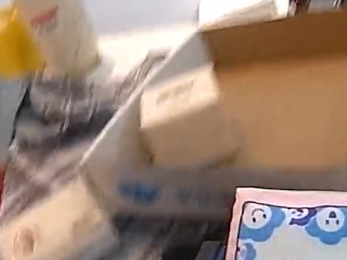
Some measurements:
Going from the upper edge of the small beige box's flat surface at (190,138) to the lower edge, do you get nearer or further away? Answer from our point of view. Further away.
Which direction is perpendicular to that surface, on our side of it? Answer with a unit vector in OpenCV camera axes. x=0.07, y=0.53, z=-0.85
